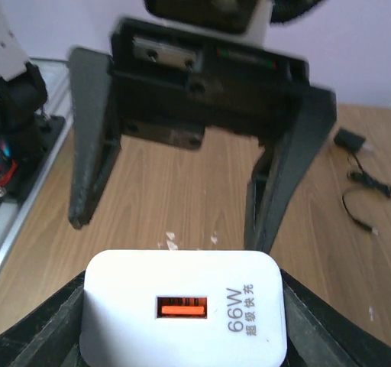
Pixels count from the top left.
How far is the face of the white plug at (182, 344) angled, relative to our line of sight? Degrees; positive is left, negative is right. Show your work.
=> Normal (right, down, forward): x=0.00, y=-0.26, z=-0.97
Result: 2
